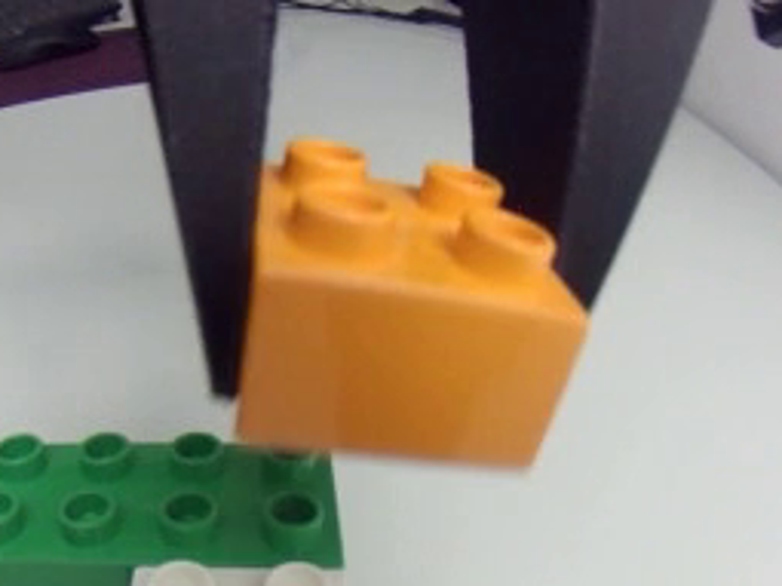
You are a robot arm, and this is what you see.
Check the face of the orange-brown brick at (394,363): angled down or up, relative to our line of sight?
Down
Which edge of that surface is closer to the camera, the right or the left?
The left edge
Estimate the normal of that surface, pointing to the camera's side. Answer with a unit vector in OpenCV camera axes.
(0.17, 0.33, -0.93)
